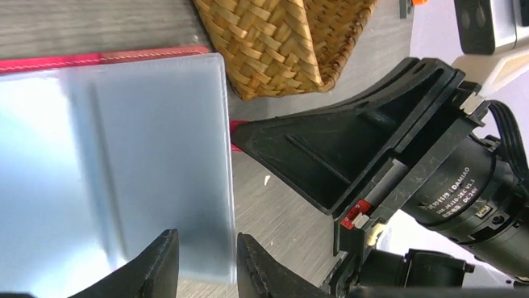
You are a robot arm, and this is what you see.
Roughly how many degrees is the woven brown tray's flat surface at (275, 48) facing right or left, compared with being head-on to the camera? Left by 18°.
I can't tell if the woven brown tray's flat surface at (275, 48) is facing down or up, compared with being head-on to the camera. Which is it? Down.
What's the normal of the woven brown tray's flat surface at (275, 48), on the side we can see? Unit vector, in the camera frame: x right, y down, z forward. [-0.28, 0.74, -0.62]
